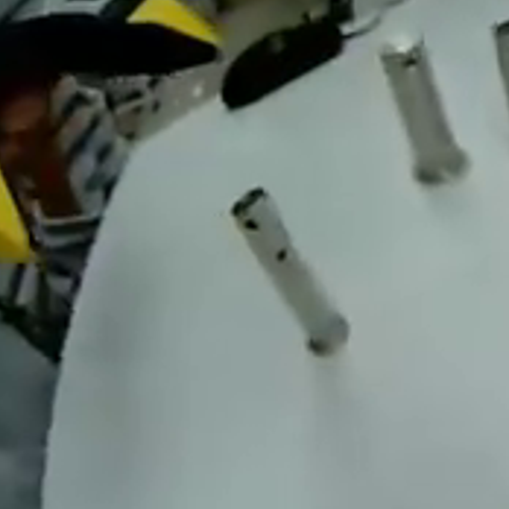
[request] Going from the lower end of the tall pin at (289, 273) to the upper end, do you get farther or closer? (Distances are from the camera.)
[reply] Closer
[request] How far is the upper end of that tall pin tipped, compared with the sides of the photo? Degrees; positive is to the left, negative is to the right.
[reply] 33
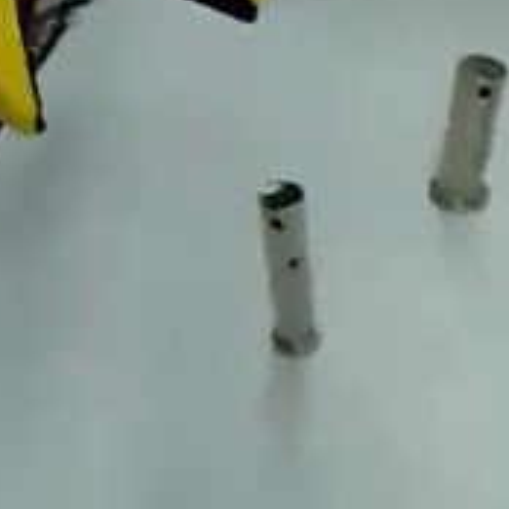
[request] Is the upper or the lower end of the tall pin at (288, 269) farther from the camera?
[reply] Lower
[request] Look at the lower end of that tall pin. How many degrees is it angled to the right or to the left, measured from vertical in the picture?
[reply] 5° right
